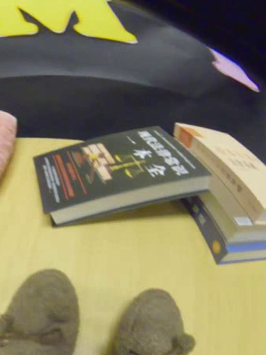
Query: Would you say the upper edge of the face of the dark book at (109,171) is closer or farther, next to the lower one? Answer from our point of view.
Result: Farther
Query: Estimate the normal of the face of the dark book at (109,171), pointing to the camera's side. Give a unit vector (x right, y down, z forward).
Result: [-0.12, -0.72, -0.68]
